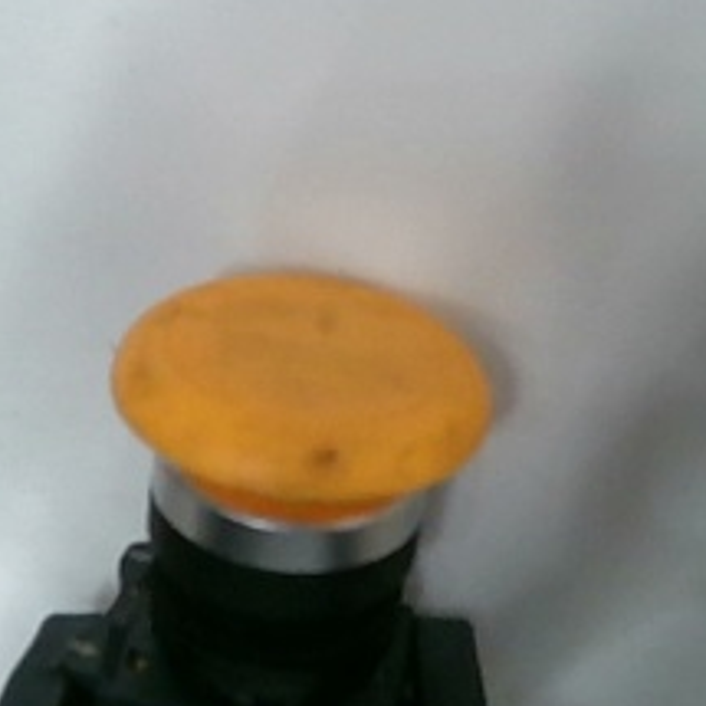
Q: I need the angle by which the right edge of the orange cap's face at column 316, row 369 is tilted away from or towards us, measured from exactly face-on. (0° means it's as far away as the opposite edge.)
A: away by 8°
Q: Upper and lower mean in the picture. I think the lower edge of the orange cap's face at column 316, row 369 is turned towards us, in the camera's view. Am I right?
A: yes
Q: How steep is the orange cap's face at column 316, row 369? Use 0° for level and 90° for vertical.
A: 80°
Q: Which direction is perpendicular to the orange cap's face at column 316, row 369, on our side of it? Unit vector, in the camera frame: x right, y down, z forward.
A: x=0.10, y=-0.79, z=-0.60
